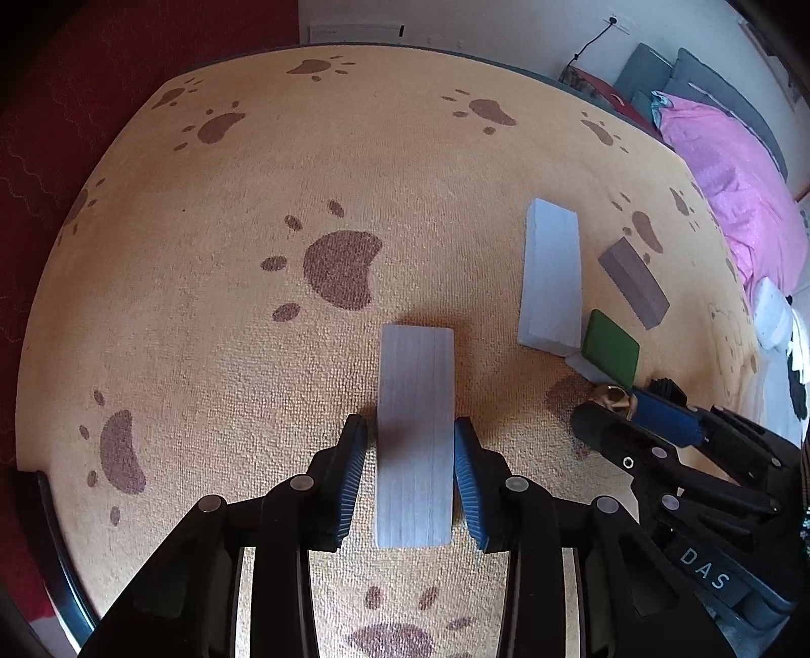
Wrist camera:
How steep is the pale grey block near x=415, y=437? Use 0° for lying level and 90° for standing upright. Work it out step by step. Ends: upper x=415, y=325; lower x=414, y=548
Axis, lower to upper (right, down, forward): x=0.01, y=-0.96, z=0.28
Up: x=0.13, y=-0.31, z=-0.94
Result: 2°.
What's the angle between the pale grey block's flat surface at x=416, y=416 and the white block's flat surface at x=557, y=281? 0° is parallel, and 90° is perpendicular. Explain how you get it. Normal (right, down, forward): x=0.15, y=-0.29, z=-0.94
Other normal: x=0.09, y=-0.31, z=-0.95
Result: 4°.
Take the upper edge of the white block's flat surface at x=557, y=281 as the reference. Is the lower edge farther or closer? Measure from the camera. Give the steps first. Normal (right, down, forward): x=0.09, y=-0.31, z=-0.95
Result: Closer.
